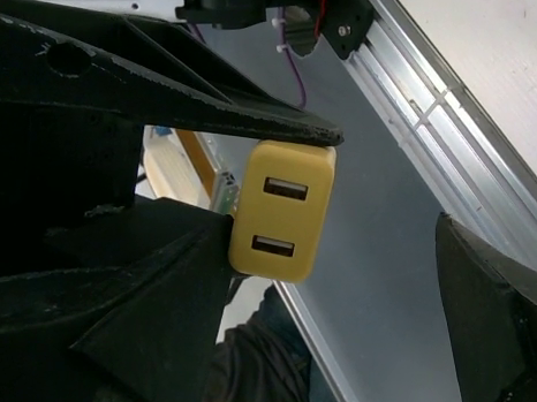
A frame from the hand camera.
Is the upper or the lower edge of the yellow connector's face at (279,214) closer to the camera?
The upper edge
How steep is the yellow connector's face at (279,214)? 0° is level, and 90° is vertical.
54 degrees
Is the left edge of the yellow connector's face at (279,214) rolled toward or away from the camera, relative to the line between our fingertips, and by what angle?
Toward the camera by 2 degrees
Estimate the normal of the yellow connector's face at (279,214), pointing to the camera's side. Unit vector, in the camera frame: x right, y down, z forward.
(-0.15, 0.25, -0.96)
